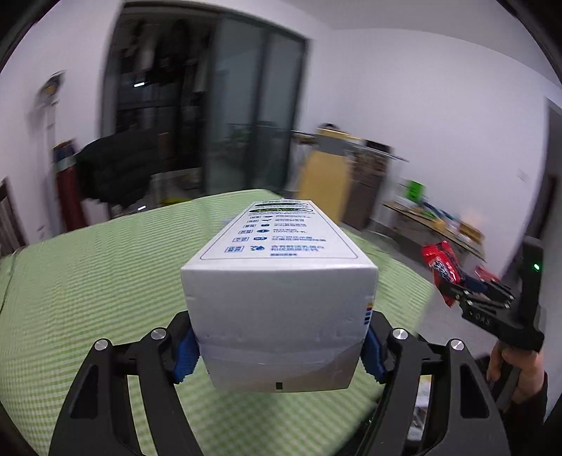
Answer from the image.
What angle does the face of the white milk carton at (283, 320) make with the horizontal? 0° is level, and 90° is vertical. 75°
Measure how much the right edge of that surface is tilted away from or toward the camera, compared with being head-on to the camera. 0°
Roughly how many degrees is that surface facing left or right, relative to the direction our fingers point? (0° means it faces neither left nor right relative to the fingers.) left by 2°
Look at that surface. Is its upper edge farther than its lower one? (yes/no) no
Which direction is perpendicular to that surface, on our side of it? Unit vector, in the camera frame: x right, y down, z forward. (-0.01, 0.22, -0.98)
